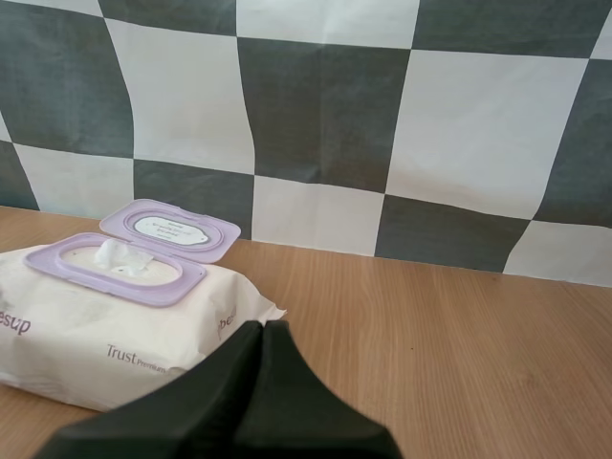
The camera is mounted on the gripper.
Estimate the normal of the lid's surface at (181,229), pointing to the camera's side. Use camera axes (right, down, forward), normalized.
x=0.17, y=-0.82, z=-0.55

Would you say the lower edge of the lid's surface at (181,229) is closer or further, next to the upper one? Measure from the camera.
Closer.

